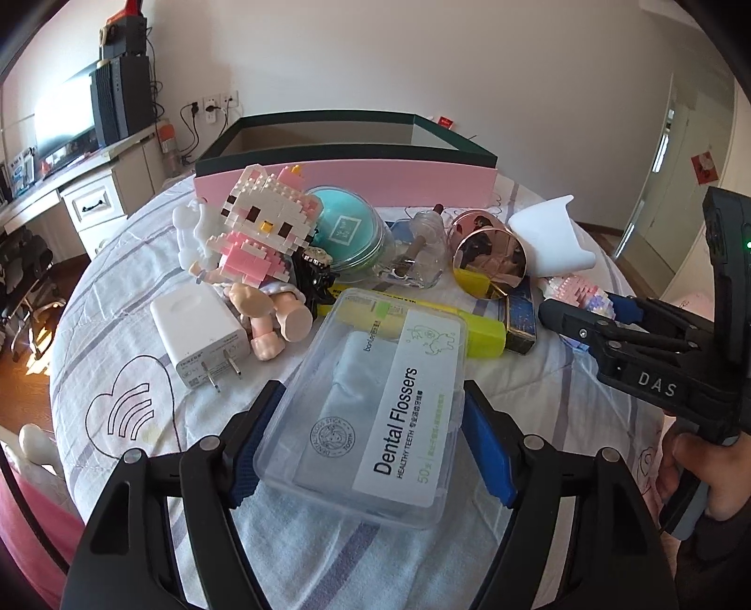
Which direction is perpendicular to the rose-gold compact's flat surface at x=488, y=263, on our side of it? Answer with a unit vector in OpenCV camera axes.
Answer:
[-0.03, 0.42, -0.91]
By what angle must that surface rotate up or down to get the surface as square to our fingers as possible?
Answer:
Turn it 11 degrees up
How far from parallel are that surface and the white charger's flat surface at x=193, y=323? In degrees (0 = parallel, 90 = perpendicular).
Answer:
71 degrees
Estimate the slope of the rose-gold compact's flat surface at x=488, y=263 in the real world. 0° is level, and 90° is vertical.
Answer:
70 degrees
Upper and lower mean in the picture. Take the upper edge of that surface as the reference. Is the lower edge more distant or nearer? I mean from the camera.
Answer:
More distant
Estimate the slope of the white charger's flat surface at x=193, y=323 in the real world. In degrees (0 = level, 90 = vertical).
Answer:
4 degrees
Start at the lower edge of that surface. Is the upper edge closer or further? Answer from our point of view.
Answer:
Further
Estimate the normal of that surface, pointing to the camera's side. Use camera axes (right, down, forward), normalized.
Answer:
[0.15, -0.70, -0.70]
